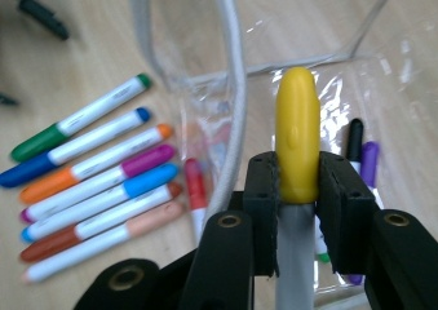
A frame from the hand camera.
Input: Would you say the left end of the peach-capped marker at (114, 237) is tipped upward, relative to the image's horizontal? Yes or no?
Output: No
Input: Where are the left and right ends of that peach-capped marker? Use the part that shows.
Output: (22, 280) and (182, 205)
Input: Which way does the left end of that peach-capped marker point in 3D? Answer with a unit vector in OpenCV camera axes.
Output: [-0.91, 0.41, 0.00]
